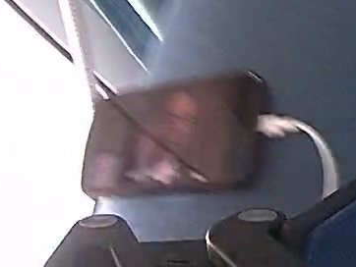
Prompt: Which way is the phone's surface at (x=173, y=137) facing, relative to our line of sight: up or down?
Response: up

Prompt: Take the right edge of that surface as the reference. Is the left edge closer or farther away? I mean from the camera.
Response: farther away

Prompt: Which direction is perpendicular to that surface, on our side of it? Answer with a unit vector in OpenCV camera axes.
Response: x=-0.58, y=-0.40, z=-0.71

